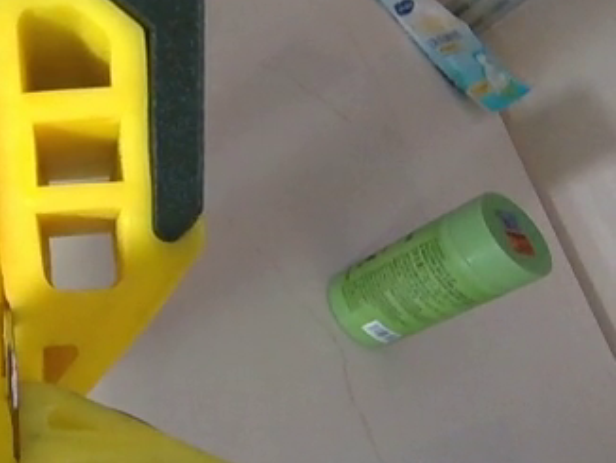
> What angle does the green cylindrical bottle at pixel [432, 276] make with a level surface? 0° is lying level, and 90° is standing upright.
89 deg
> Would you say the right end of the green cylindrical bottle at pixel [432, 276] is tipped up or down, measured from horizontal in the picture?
Up
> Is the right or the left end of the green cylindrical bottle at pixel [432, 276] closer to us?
The right end
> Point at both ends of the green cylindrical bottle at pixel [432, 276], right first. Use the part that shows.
[537, 227] and [337, 321]
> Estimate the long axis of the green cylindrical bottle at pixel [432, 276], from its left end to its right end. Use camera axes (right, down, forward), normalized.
[0.69, -0.46, -0.56]
